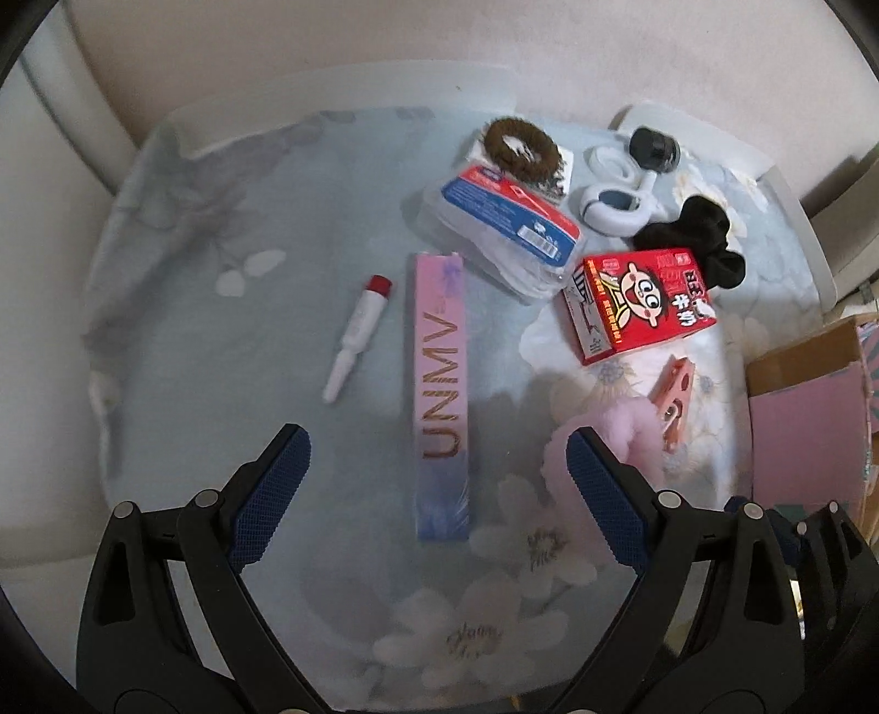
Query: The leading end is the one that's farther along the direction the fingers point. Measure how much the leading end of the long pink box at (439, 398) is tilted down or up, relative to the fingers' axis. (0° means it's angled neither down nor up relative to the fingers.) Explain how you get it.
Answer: Ends: upper (435, 254); lower (442, 541)
Axis, lower to upper (right, down, forward): x=-0.02, y=-0.97, z=0.24
Fingers: x=-0.01, y=-0.30, z=0.95
Result: 59° up.
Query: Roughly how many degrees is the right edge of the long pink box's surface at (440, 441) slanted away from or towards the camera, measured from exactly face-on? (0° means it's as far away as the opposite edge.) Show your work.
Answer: Normal (right, down, forward): x=0.06, y=-0.25, z=-0.97
Result: 4° away.
